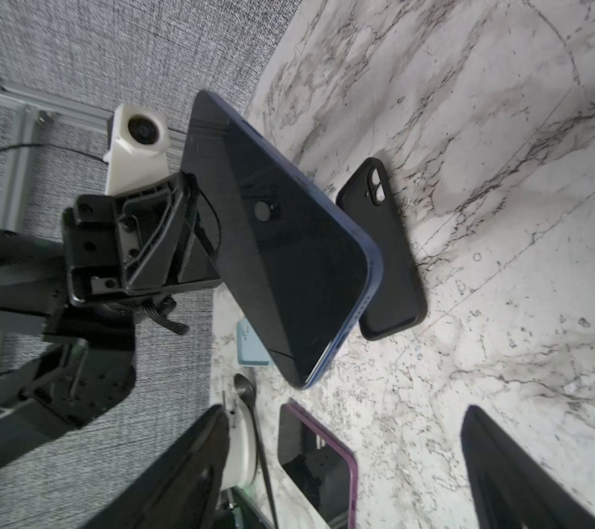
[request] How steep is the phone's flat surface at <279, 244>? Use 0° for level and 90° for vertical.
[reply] 15 degrees
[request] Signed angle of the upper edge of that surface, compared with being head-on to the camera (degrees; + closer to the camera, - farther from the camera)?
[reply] 7
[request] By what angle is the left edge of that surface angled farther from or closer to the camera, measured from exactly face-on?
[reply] 55 degrees farther
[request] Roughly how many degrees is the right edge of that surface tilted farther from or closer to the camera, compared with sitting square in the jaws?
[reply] 43 degrees closer
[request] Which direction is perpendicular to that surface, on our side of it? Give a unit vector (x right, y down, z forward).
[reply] x=-0.78, y=0.11, z=-0.62
